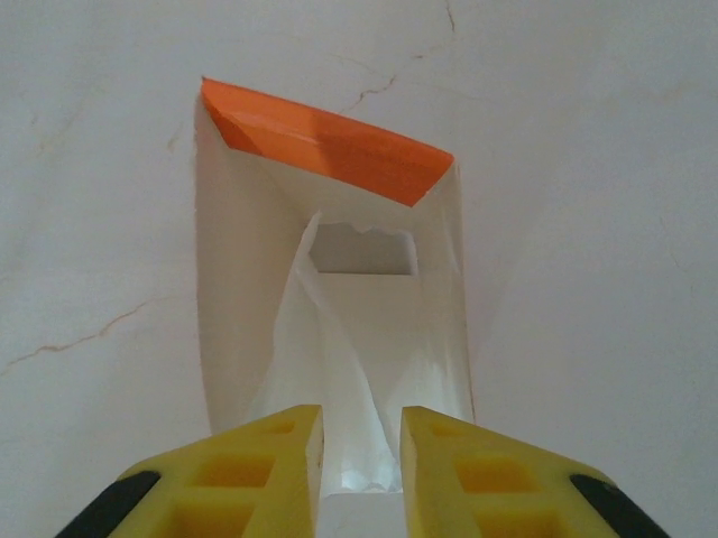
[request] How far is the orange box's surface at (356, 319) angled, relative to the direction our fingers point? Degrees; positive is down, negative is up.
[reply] -32
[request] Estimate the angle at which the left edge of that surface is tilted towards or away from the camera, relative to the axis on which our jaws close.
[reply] 7 deg towards the camera
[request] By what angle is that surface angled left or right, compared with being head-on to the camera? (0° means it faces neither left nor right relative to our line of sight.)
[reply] 7 deg right
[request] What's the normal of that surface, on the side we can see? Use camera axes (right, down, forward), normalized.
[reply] (0.12, -0.09, -0.99)
